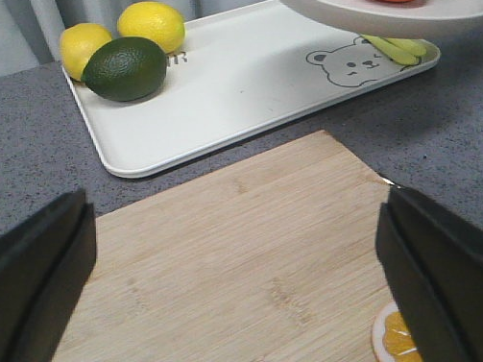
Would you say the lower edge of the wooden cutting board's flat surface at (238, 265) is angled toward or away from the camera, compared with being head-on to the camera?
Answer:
Toward.
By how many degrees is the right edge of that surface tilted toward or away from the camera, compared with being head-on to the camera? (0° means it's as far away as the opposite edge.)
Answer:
Toward by 5°.
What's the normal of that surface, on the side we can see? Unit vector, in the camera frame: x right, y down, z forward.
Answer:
(-0.07, -0.74, -0.67)
